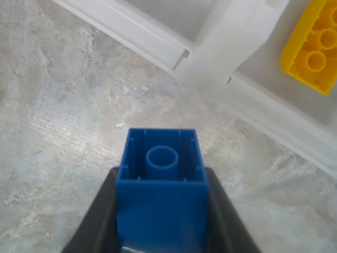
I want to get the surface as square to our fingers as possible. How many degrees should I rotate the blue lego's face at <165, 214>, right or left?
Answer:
Turn it right by 1 deg.
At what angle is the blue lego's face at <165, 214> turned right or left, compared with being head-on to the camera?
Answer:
Right by 1 deg.
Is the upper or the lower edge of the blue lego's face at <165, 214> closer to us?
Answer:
The upper edge.
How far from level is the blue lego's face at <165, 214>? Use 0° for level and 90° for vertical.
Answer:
8 deg.
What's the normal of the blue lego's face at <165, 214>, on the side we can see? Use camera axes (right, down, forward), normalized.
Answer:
(0.02, 0.47, -0.88)
